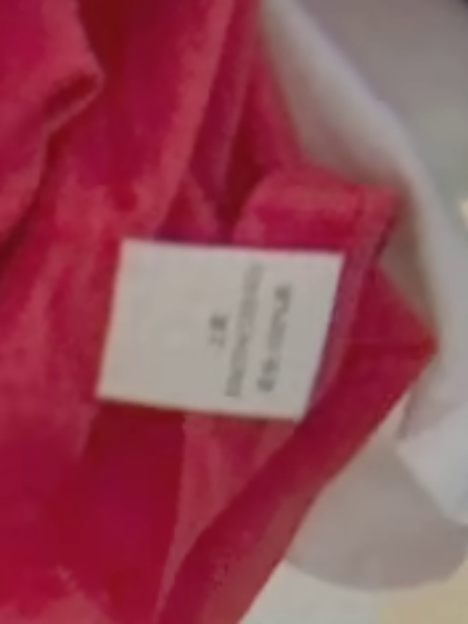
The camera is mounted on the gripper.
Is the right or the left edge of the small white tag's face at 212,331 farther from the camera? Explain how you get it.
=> Normal (right, down, forward): x=0.37, y=0.01, z=-0.93
Result: The right edge
